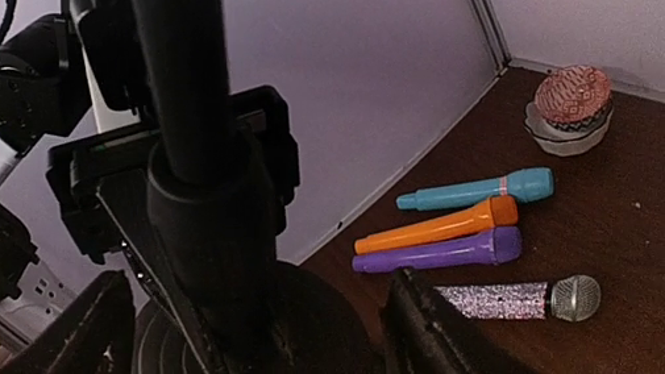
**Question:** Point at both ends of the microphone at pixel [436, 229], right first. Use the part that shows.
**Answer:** [516, 206] and [354, 248]

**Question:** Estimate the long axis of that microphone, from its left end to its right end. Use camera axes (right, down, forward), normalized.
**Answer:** (0.83, -0.23, -0.50)

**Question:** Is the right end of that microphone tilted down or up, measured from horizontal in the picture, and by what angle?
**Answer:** up by 15 degrees

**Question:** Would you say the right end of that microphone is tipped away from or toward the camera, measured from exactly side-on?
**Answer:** toward the camera

